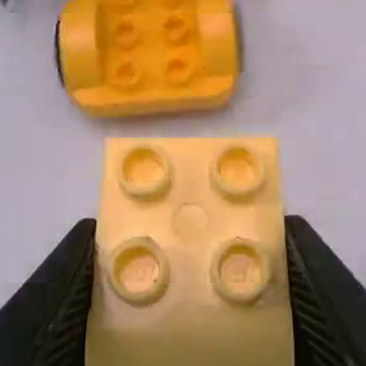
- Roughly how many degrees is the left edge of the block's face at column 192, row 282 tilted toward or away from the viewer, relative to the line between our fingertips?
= 0°
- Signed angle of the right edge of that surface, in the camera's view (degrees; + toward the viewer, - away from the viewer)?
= 1
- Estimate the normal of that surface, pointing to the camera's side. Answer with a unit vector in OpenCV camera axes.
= (-0.04, -0.29, -0.96)
